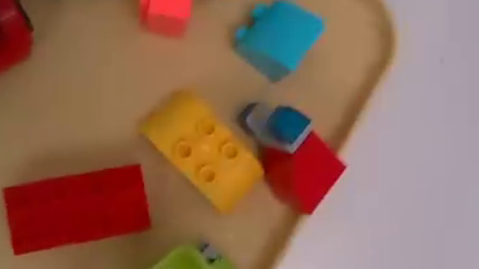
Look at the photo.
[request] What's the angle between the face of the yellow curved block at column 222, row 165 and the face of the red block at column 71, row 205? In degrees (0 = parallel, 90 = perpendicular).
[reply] 10°
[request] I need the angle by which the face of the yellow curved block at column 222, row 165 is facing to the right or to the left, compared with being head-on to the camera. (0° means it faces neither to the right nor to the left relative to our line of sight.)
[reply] Right by 1°
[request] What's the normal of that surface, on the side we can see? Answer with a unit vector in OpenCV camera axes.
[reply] [0.06, -0.05, -1.00]
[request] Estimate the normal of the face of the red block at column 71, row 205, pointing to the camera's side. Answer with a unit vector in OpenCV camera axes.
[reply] [0.22, -0.04, -0.97]
